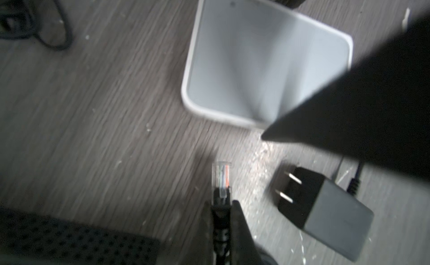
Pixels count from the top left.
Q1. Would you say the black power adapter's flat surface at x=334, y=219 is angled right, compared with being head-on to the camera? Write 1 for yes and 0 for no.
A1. 1

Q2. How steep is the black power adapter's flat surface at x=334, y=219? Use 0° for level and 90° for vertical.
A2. 1°

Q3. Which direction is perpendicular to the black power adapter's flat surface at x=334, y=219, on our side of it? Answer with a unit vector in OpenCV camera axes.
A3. x=0.20, y=0.05, z=-0.98

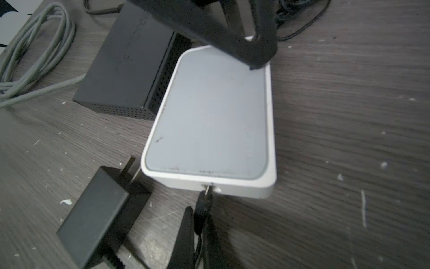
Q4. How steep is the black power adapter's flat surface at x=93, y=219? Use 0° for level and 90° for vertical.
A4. 1°

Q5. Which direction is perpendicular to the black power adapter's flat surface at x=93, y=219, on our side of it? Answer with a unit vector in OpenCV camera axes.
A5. x=-0.27, y=-0.34, z=-0.90

